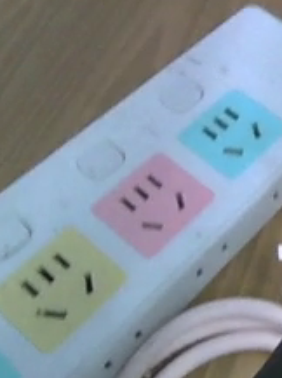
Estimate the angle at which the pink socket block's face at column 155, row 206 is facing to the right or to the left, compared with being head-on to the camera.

To the left by 13 degrees.

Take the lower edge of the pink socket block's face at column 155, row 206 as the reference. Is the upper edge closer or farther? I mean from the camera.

Farther.

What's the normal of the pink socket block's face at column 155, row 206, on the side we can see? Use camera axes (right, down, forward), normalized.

[-0.21, -0.48, -0.85]

